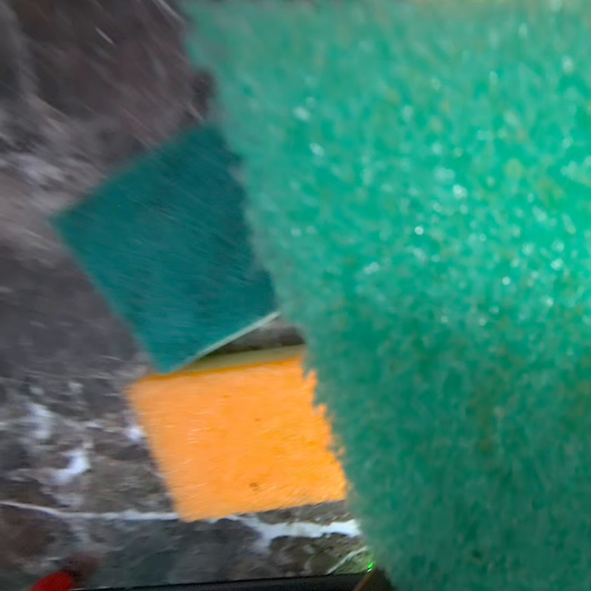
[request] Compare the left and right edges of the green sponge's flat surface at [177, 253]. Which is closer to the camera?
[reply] Right
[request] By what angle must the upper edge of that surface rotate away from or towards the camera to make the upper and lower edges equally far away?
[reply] Turn it away from the camera by 14 degrees
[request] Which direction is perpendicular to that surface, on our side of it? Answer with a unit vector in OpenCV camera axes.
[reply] [-0.50, 0.25, -0.83]
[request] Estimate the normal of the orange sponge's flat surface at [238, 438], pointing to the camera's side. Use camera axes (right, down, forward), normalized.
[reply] [-0.48, 0.23, -0.85]
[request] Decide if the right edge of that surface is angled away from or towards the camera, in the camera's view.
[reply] Towards
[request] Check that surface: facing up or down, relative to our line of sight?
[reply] Down
